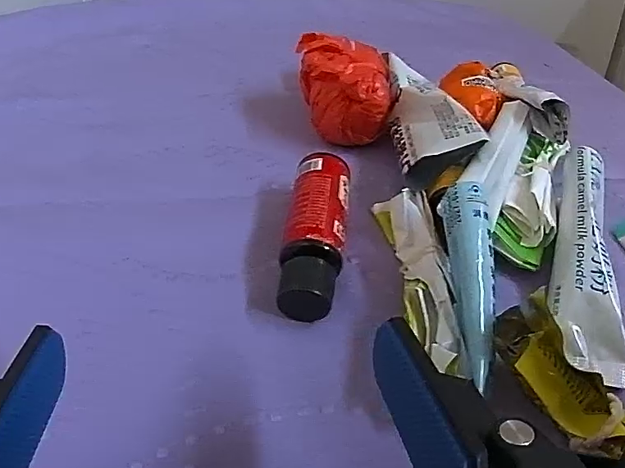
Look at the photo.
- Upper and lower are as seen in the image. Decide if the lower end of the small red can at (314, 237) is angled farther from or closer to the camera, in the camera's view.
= Closer.
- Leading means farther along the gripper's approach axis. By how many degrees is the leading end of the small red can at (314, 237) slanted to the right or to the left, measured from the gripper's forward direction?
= Right by 18 deg.
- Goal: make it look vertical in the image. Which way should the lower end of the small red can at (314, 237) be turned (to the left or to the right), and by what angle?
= Turn it right by 9 deg.
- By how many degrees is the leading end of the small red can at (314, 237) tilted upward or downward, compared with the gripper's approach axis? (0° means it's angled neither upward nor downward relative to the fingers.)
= Up by 35 deg.
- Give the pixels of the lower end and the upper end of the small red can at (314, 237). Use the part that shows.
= (299, 321) and (327, 152)
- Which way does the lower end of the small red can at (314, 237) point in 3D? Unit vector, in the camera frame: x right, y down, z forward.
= [-0.13, 0.78, -0.61]
